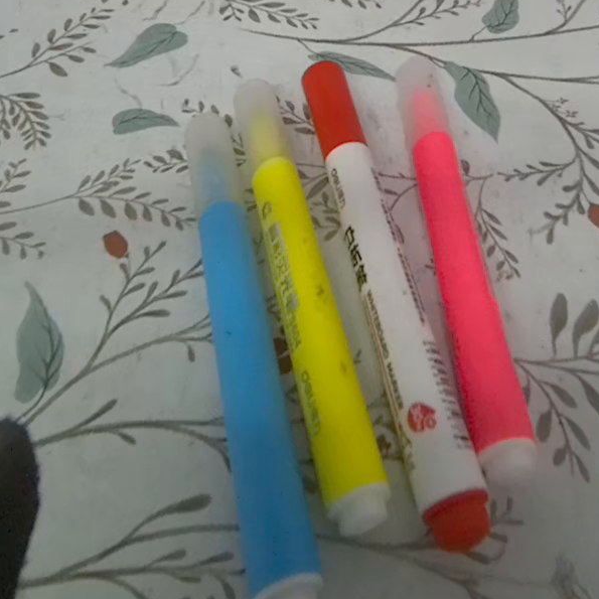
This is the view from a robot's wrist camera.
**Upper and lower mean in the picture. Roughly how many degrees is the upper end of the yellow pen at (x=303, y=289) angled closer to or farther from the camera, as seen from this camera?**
33° farther

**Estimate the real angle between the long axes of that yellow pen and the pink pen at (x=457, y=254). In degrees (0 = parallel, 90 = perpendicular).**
10°

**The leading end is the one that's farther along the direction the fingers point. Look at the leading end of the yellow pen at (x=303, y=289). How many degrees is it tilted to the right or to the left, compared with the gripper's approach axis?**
17° left

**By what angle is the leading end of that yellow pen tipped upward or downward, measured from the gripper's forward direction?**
17° up

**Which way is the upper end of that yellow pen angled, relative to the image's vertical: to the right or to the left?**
left

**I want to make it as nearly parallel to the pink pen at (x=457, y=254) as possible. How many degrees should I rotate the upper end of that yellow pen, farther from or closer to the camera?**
turn it 2° farther from the camera

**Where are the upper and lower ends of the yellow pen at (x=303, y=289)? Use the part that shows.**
(x=251, y=80) and (x=365, y=532)

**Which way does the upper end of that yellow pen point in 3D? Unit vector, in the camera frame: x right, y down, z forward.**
(-0.24, -0.84, 0.48)

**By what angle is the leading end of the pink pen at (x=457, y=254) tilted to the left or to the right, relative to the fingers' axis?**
6° left

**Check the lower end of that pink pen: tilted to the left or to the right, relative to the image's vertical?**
right

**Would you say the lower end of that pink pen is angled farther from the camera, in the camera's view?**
no

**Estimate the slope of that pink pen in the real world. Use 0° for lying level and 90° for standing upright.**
1°

